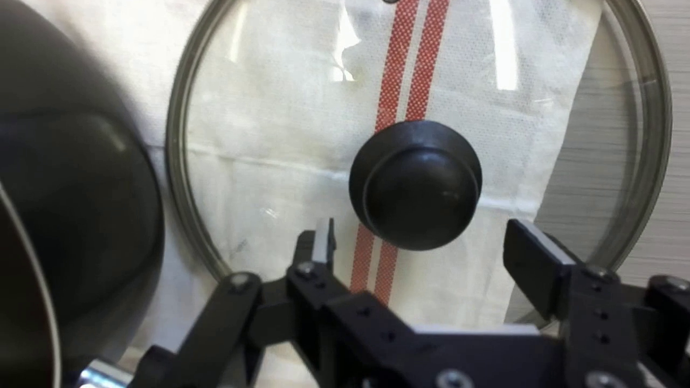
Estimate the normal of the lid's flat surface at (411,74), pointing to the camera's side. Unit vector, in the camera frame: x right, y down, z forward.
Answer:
[-0.04, 0.29, -0.95]
